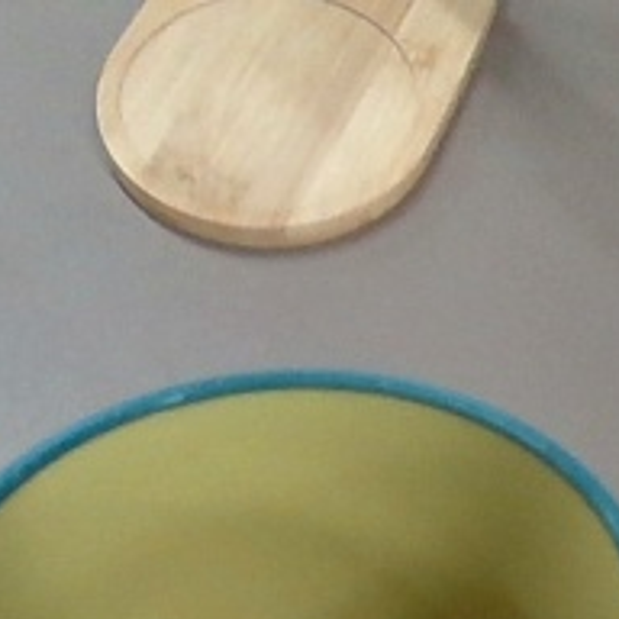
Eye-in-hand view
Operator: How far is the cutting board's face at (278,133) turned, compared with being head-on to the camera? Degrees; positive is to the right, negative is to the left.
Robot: -4
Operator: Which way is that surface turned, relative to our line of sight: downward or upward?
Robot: Up
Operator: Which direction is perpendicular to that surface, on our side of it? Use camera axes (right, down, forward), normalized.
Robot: [-0.03, -0.65, -0.76]
